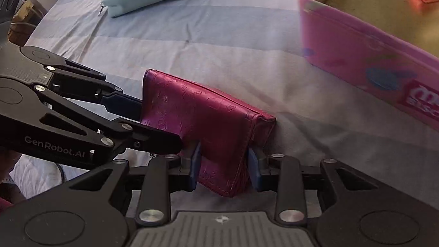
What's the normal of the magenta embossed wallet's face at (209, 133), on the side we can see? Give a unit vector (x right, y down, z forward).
(-0.51, 0.16, -0.85)
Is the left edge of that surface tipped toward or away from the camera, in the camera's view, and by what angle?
34° away
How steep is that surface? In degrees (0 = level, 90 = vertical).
33°
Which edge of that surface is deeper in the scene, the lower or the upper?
lower
